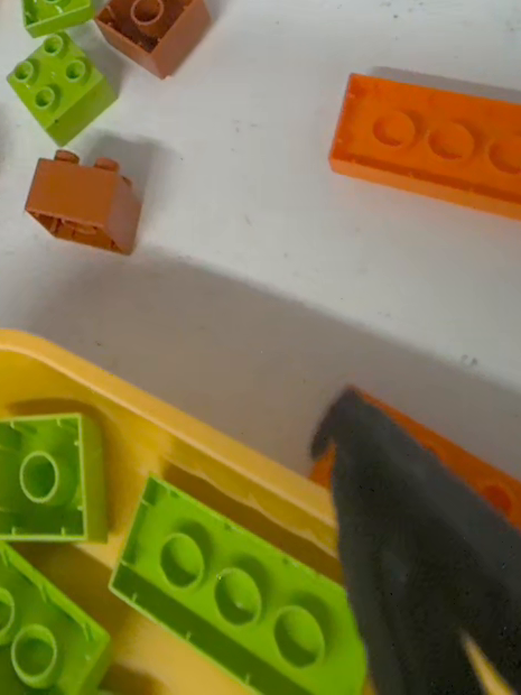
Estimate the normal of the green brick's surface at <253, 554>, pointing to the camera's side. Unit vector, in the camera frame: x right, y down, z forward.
[-0.12, -0.23, -0.97]

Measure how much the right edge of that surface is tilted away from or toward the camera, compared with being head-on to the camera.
Toward by 8 degrees.

